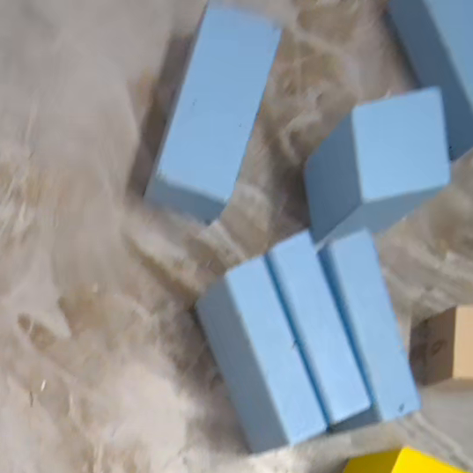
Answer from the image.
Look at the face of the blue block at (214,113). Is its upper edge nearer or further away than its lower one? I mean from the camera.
Further away.

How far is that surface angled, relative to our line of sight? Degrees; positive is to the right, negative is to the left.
21

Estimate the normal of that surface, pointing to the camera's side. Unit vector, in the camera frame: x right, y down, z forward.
[0.37, -0.38, -0.85]

